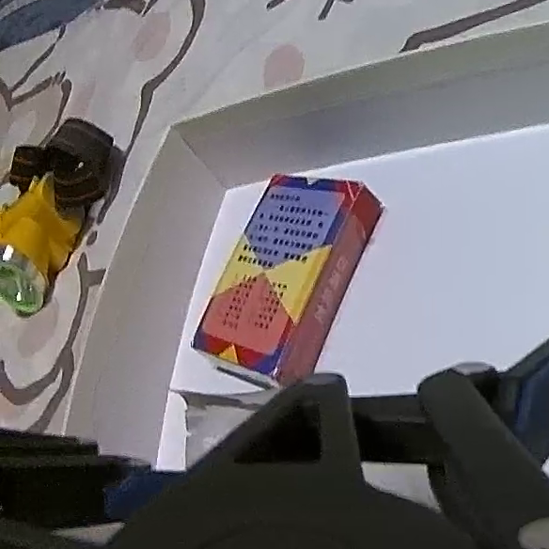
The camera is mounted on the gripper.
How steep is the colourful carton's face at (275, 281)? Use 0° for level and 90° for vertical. 1 deg
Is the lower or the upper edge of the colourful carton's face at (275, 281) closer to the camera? Lower
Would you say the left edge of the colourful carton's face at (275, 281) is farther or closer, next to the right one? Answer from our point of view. Farther
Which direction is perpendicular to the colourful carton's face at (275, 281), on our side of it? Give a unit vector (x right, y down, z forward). x=-0.60, y=-0.50, z=-0.63
